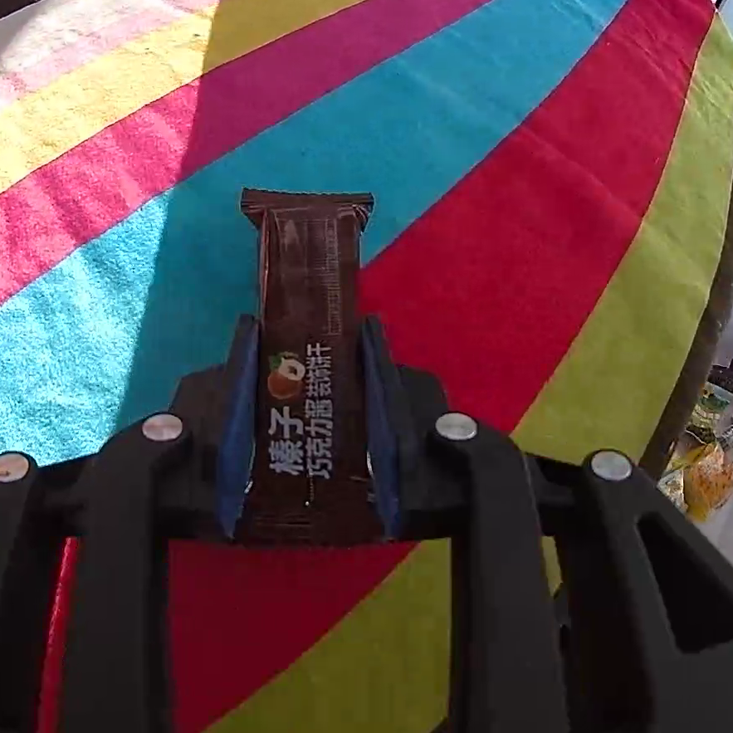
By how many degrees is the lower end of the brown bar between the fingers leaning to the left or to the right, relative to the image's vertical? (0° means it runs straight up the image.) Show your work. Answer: Ends: lower (x=313, y=544); upper (x=311, y=190)
Result: 0 degrees
